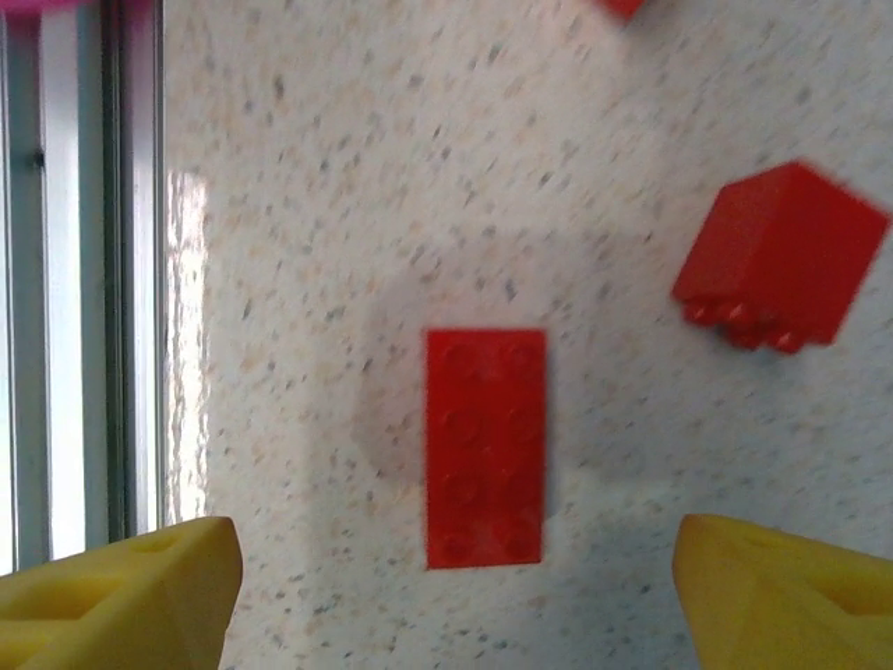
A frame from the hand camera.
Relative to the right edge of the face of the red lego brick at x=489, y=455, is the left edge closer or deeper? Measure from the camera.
closer
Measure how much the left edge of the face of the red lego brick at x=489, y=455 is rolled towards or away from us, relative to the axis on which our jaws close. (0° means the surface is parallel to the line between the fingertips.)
towards us by 7°
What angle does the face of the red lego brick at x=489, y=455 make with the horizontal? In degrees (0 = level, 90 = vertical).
4°
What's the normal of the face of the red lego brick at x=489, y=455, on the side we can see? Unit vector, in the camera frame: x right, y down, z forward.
[0.11, -0.02, -0.99]
